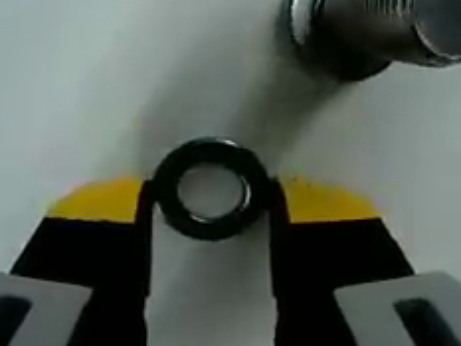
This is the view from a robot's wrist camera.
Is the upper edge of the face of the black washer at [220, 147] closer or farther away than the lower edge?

Closer.

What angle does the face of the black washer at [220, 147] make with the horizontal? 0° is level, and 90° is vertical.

2°.

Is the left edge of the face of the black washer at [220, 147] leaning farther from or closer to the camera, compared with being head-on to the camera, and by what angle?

Closer to the camera by 2°.

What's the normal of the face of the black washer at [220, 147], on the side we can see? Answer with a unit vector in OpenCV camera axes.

(0.06, 0.32, -0.95)

